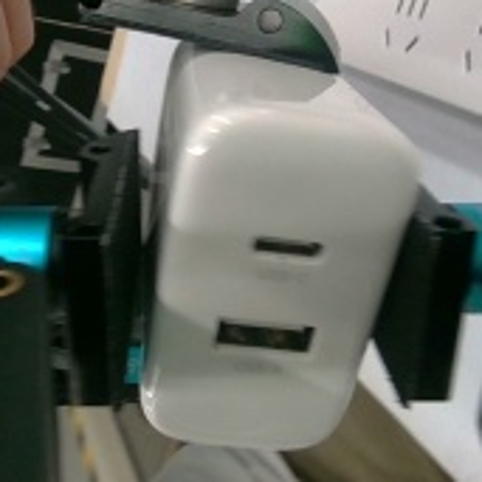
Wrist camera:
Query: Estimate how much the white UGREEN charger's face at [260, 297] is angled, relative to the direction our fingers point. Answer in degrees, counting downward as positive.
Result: 3
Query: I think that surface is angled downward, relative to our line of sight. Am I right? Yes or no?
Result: yes
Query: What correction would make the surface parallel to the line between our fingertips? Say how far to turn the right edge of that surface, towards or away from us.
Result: turn it 2 degrees away from us
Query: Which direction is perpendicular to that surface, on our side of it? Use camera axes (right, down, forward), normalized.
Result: x=0.07, y=0.50, z=-0.86
